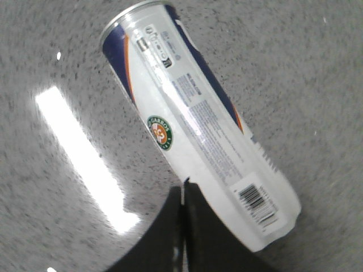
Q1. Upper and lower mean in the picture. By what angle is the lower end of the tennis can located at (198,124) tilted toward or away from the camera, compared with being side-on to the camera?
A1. toward by 4°

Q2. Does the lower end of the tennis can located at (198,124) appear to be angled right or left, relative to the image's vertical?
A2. right

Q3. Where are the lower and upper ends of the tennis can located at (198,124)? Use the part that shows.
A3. (276,240) and (121,12)

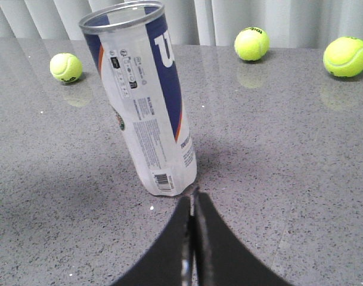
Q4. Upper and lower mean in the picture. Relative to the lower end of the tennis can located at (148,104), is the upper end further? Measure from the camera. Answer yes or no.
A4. no

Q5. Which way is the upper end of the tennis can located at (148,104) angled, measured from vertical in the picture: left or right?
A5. left

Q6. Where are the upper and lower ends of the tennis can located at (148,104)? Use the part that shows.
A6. (116,4) and (176,194)

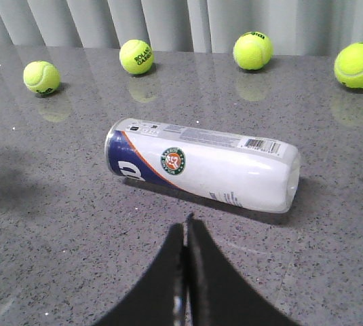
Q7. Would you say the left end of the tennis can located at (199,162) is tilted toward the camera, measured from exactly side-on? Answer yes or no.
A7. no

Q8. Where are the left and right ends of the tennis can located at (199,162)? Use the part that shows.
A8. (105,142) and (298,183)

